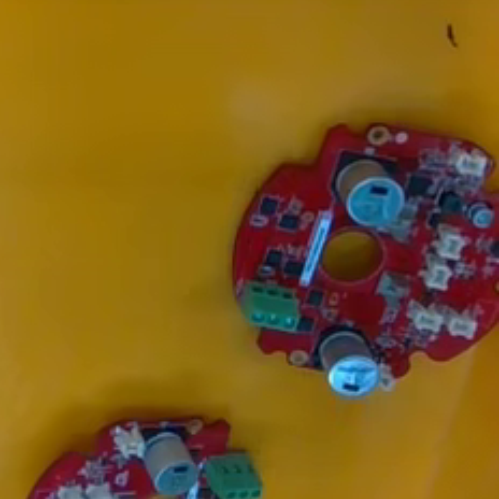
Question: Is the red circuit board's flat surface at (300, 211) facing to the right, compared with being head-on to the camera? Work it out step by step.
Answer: Normal (right, down, forward): (0.13, 0.48, -0.87)
Result: yes

